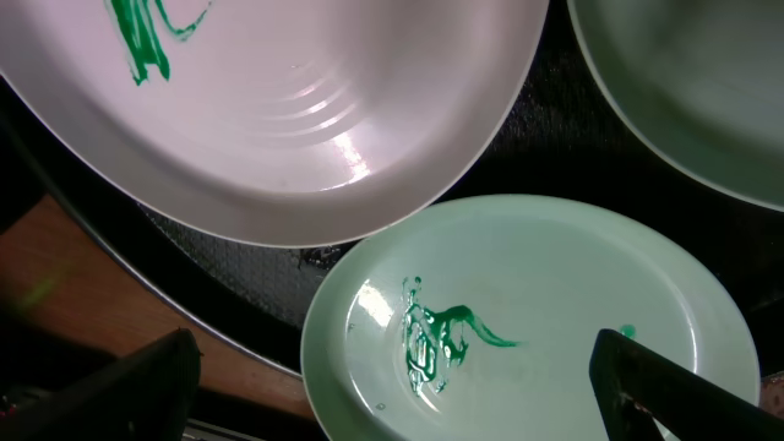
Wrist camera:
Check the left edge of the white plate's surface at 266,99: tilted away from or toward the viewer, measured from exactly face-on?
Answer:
Away from the viewer.
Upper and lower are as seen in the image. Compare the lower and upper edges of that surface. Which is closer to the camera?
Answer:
The upper edge.
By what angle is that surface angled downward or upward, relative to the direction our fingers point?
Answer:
9 deg downward.
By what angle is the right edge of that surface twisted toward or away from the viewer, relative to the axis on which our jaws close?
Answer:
8 deg toward the viewer.
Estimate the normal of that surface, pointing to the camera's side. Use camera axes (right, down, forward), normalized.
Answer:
[-0.15, 0.55, -0.82]
